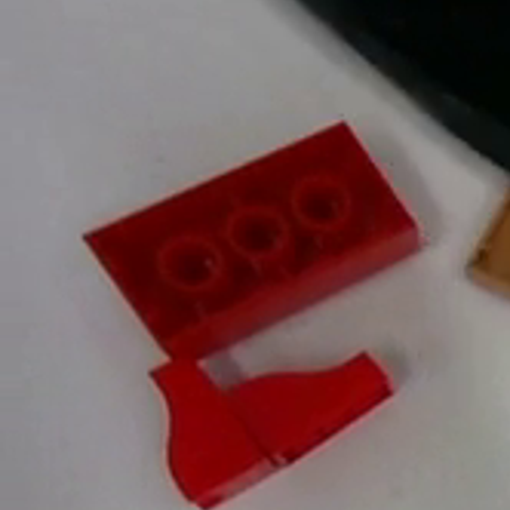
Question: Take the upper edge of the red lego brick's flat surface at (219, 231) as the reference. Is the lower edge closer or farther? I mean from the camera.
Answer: closer

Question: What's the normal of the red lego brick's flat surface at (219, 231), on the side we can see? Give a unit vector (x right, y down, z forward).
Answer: [-0.09, -0.24, -0.97]

